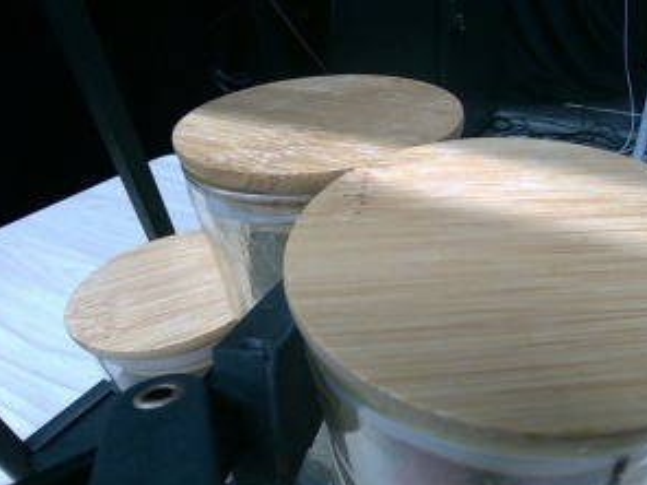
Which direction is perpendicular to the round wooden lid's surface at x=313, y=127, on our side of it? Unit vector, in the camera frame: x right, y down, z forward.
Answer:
(-0.16, -0.82, -0.56)
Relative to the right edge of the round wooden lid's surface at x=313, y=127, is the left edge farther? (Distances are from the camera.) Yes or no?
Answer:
yes
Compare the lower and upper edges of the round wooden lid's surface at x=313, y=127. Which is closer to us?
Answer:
the lower edge
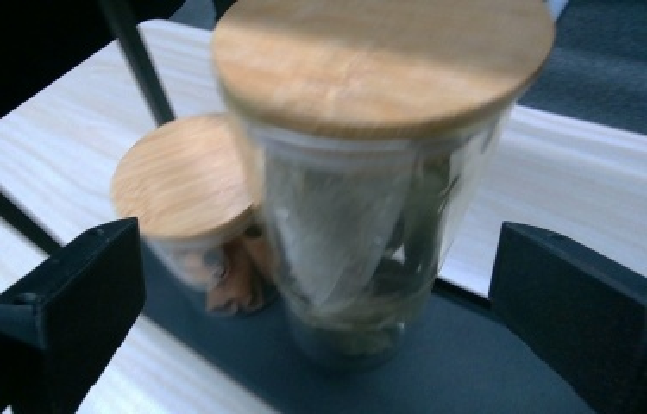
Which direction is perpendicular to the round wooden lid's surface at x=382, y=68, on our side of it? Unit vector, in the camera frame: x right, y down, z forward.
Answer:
(-0.04, -0.58, -0.81)
